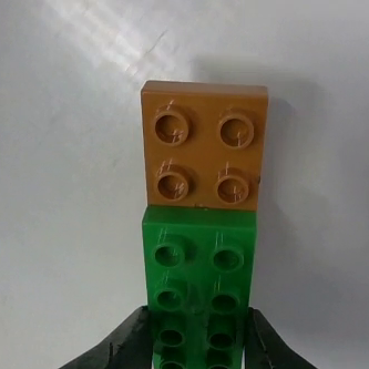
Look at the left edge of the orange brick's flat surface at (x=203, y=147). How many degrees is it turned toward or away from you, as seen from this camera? Away from me by 4 degrees
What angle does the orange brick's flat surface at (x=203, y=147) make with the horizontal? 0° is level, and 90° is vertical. 8 degrees
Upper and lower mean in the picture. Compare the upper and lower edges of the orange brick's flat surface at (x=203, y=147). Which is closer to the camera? The upper edge
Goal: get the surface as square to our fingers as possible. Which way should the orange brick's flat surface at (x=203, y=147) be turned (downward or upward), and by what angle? Turn it downward by 16 degrees
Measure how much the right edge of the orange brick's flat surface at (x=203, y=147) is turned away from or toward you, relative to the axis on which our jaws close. Toward me by 2 degrees
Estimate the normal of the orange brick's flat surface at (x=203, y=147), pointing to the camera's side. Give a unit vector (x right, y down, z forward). (-0.10, 0.40, -0.91)
